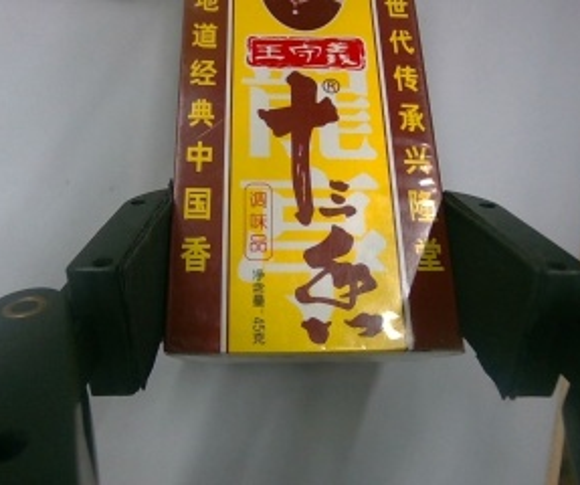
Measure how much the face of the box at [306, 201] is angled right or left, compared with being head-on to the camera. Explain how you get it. Normal (right, down, forward): [0.07, -0.32, -0.95]
Result: 6° right
